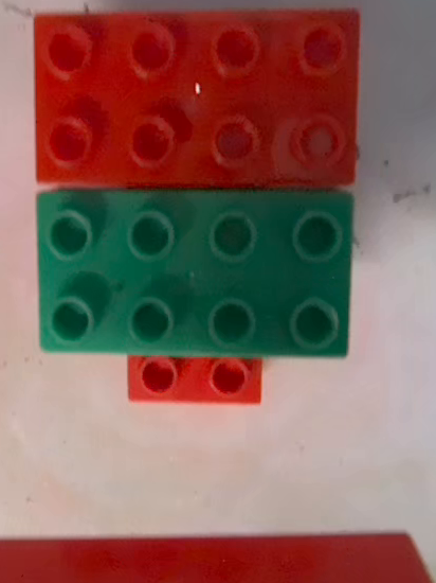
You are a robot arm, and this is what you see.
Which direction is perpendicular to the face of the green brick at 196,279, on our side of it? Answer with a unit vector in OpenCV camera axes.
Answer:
[0.04, 0.17, -0.99]
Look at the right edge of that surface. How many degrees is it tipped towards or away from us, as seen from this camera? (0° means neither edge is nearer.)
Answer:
0°
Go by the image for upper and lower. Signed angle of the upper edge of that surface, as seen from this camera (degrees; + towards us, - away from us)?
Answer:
9
